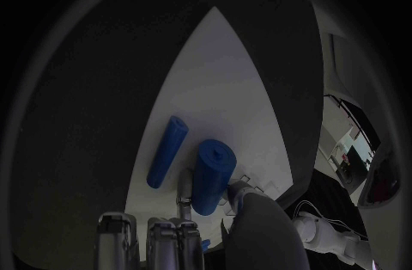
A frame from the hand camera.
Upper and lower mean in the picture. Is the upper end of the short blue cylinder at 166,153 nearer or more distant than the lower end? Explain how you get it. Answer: Ends: upper 181,120; lower 152,187
Axis, lower to upper (right, down, forward): (0.60, -0.77, -0.24)
Result: Nearer
